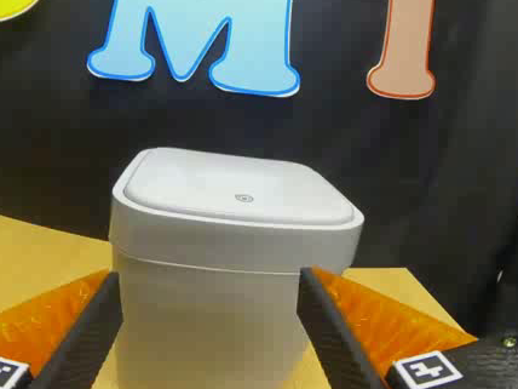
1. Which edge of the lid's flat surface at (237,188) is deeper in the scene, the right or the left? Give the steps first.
Normal (right, down, forward): (0.17, -0.93, -0.32)
Result: the right edge
